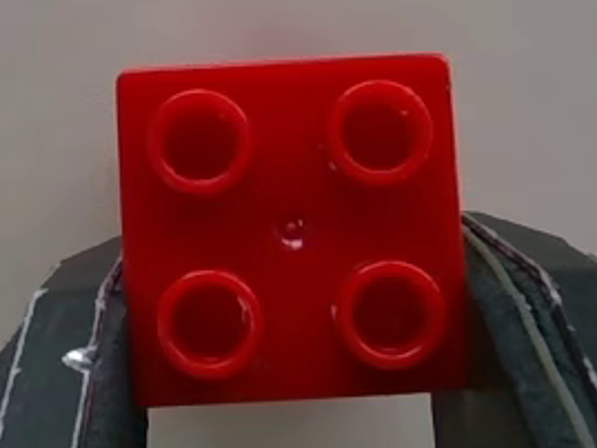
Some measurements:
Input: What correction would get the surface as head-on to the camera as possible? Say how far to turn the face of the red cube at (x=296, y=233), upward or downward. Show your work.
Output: Normal (right, down, forward): (0.03, -0.02, -1.00)
Result: turn it down by 1°
